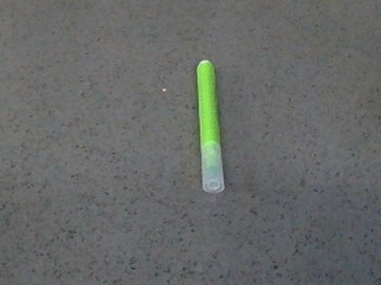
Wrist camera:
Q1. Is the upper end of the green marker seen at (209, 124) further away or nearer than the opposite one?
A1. further away

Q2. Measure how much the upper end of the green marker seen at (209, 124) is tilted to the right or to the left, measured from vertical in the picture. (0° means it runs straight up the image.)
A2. to the left by 3 degrees

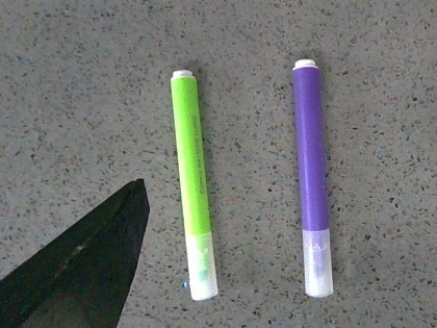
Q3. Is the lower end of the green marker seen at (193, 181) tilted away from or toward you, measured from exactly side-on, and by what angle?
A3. 0 degrees

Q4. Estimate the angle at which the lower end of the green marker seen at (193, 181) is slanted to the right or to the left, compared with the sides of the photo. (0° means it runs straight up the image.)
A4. to the right by 5 degrees

